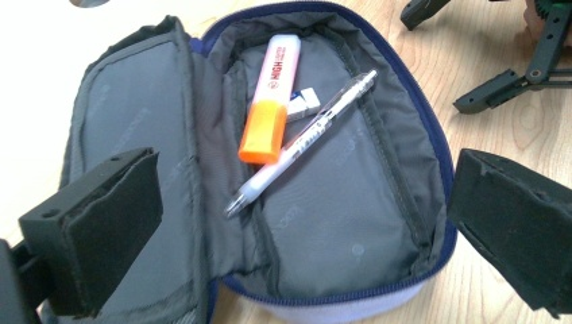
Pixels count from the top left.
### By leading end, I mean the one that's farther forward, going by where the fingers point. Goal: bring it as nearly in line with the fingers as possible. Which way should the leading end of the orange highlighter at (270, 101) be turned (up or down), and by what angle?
turn it down by 41°

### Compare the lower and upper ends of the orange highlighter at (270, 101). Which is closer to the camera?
lower

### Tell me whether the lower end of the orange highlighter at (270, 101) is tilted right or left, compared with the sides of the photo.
left

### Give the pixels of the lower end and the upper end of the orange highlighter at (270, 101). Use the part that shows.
(255, 165) and (287, 33)

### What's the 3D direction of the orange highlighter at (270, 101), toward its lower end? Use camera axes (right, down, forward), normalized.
(-0.15, 0.84, -0.52)

